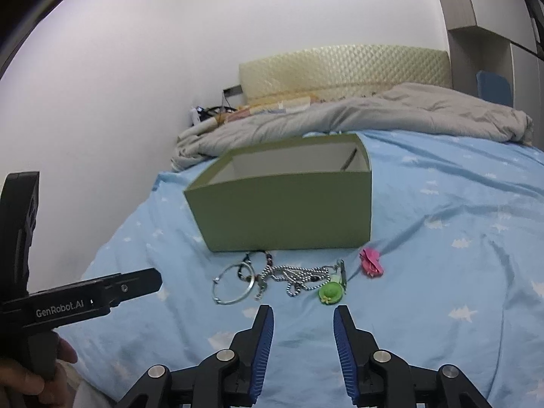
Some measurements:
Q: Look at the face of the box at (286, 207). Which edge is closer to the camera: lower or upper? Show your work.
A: Normal (right, down, forward): [-0.25, 0.46, -0.85]
Result: upper
